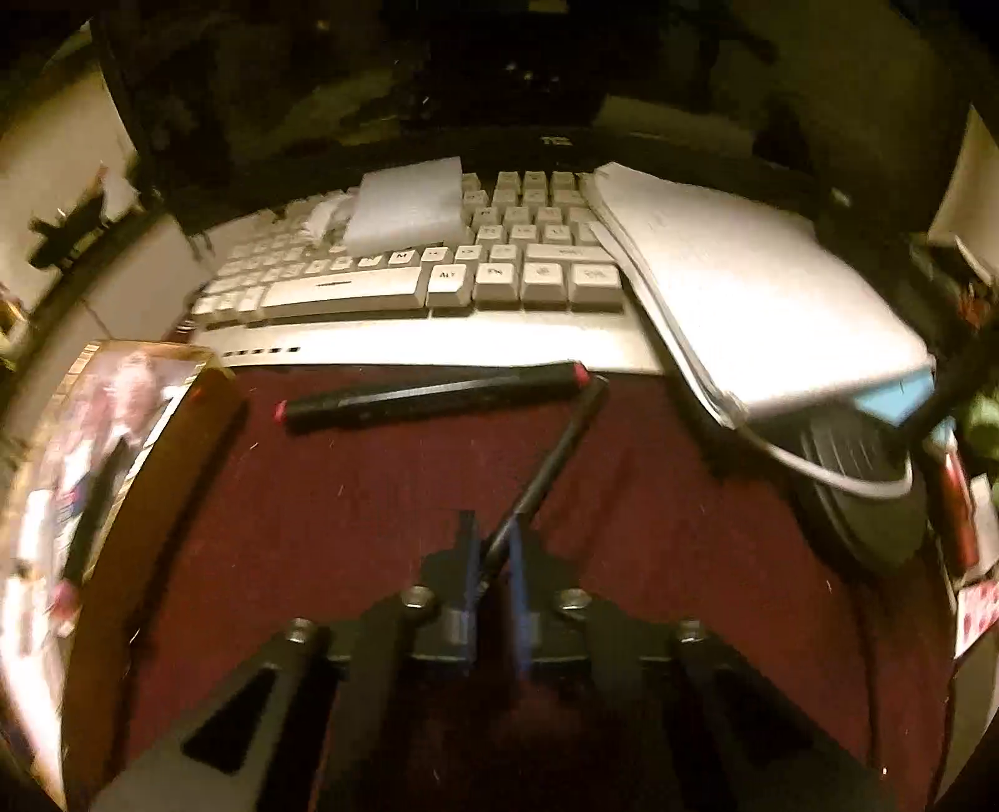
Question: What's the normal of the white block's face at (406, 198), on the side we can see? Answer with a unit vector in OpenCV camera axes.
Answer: x=-0.06, y=-0.36, z=-0.93

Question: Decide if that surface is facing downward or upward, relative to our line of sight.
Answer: upward

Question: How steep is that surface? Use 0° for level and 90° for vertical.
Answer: 16 deg

